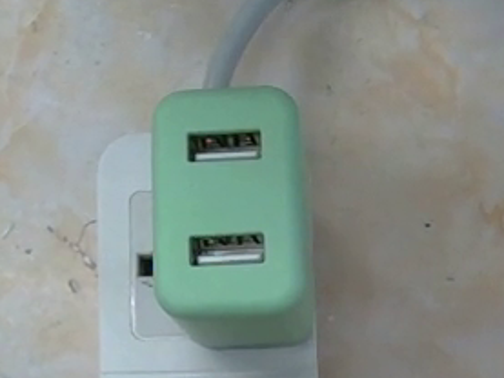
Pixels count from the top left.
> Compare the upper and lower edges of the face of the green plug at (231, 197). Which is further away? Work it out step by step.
Normal (right, down, forward): x=-0.07, y=-0.30, z=-0.95
Result: Upper.
